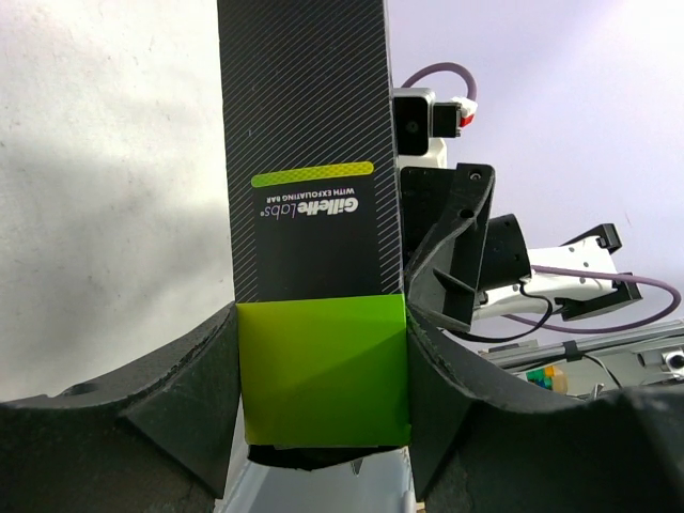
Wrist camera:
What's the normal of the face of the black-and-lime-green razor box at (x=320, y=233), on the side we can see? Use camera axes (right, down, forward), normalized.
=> [-0.16, -0.07, -0.98]
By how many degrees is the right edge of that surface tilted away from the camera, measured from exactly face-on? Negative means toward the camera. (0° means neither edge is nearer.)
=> -12
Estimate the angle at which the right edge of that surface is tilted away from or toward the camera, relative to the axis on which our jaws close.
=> 9 degrees toward
